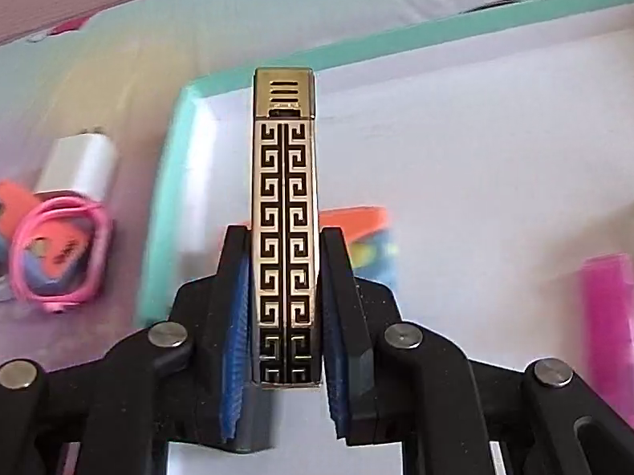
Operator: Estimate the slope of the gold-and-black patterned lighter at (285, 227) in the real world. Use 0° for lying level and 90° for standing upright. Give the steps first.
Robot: Ends: upper (285, 67); lower (284, 386)
Axis, lower to upper (right, down, forward): x=-0.02, y=-0.97, z=0.23
Up: x=-0.26, y=-0.45, z=-0.86
Result: 14°.
